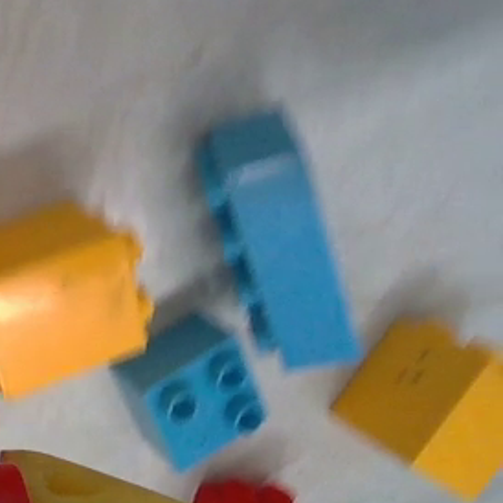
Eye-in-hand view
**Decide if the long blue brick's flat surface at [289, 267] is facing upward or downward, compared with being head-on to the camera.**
Down

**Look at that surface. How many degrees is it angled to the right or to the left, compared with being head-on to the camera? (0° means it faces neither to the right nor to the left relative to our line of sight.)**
13° right

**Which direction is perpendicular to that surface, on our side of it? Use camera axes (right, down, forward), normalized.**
(0.16, 0.49, -0.86)

